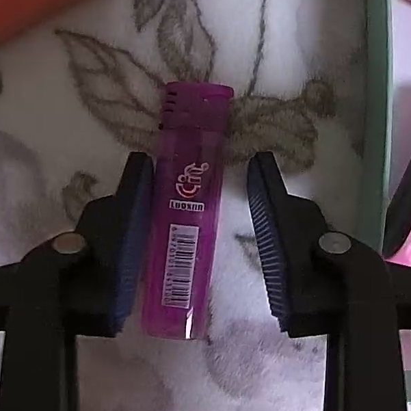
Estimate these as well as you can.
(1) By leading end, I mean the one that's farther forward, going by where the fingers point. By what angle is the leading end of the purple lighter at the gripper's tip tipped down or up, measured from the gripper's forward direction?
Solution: 64 degrees up
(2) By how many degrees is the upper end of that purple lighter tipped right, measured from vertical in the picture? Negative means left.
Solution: 7
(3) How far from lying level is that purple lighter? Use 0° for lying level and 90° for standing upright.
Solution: 0 degrees
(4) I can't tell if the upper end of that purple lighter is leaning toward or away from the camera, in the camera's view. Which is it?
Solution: toward
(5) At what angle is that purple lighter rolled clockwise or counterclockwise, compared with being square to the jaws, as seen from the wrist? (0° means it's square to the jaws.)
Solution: 7 degrees clockwise
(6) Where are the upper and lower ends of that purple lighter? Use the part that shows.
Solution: column 198, row 82 and column 169, row 338
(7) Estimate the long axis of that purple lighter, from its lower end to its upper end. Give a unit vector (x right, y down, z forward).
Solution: x=0.11, y=-0.98, z=-0.16
